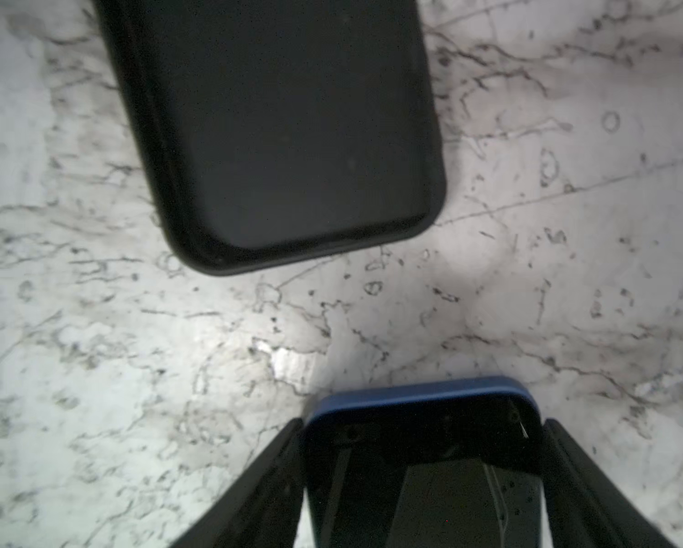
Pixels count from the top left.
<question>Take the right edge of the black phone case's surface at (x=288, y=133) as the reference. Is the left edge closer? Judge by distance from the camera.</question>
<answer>No.</answer>
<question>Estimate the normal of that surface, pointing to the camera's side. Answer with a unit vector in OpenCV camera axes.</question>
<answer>x=-0.19, y=0.19, z=-0.96</answer>
